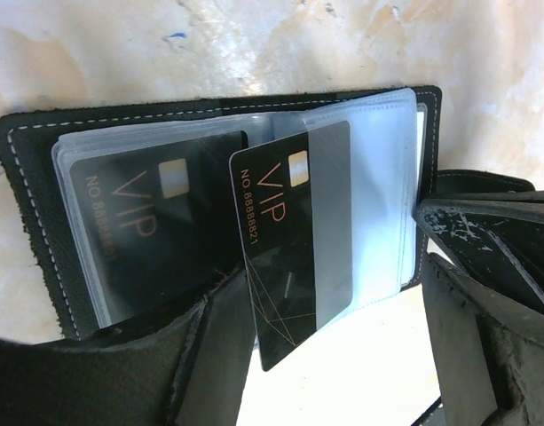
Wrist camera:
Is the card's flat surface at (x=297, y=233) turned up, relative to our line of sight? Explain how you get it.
Normal (right, down, forward): [0.61, 0.24, -0.75]
Result: No
